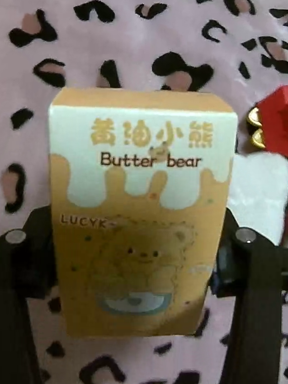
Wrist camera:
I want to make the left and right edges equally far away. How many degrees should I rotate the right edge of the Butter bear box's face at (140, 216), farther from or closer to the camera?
turn it 4 deg closer to the camera

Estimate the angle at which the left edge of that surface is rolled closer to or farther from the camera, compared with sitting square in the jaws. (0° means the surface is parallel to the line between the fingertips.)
1 deg closer

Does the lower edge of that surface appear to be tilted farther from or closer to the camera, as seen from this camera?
farther

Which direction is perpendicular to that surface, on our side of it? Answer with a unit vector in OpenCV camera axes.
(0.07, 0.37, -0.93)

